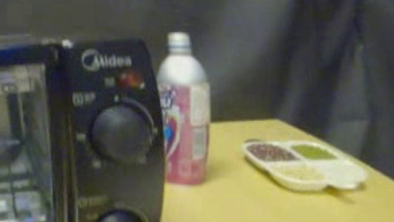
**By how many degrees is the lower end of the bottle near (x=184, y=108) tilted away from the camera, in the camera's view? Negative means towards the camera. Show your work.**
Ends: lower (x=185, y=184); upper (x=177, y=32)
Axis, upper to lower (right, down, forward): (0.00, 0.98, 0.18)
Result: 10

